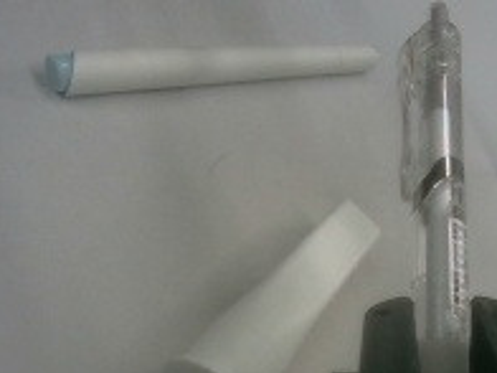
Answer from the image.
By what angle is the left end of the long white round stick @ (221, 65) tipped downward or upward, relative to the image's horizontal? 3° down.
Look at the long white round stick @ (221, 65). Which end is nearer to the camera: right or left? Left.
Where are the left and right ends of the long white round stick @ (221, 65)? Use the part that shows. (45, 75) and (376, 58)
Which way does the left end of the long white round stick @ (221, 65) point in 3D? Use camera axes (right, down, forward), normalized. (-0.78, 0.21, -0.59)
